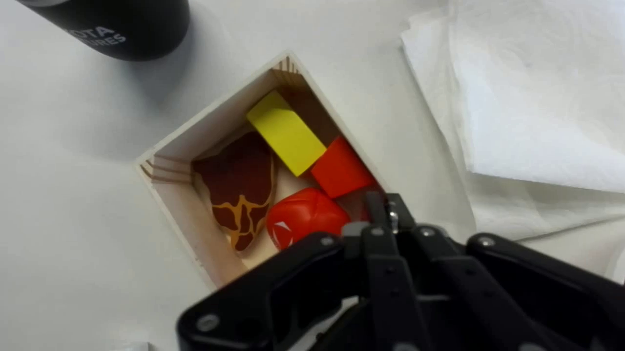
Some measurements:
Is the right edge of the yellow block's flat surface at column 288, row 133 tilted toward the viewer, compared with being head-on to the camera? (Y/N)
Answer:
Y
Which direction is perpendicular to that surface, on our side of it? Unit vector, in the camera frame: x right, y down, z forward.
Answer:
x=-0.17, y=-0.03, z=-0.99
